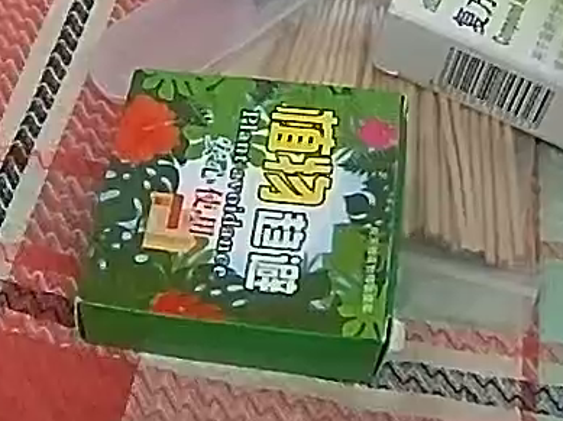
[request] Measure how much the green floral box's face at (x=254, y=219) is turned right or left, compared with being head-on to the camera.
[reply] Left by 1°.
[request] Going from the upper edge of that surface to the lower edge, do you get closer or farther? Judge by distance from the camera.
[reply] Closer.
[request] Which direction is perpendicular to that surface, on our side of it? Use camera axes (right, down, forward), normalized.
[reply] (0.00, -0.51, -0.86)
